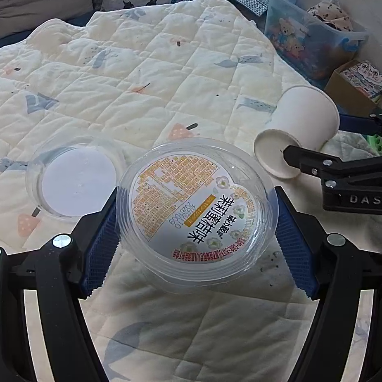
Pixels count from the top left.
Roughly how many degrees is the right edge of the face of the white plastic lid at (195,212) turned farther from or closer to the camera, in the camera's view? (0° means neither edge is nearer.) farther by 7°
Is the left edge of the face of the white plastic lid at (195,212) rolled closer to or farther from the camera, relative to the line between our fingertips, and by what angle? closer by 5°
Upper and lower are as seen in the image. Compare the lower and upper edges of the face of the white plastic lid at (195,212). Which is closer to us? lower
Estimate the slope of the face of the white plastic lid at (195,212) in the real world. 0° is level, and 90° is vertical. 3°
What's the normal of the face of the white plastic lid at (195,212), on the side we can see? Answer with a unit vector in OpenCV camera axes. [0.09, -0.51, -0.85]
